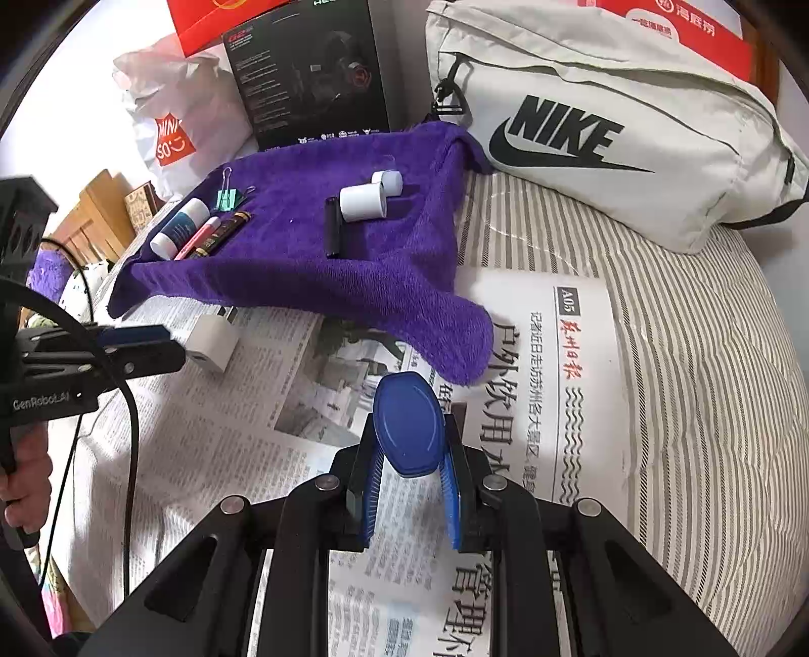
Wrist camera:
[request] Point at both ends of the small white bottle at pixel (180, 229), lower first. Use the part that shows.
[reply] (157, 256) and (204, 203)
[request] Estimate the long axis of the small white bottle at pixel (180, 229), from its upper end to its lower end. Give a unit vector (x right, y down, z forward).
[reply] (-0.33, 0.81, -0.49)
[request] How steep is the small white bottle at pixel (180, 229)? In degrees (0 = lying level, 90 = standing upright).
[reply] 2 degrees
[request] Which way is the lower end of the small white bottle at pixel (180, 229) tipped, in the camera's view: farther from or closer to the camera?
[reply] closer to the camera
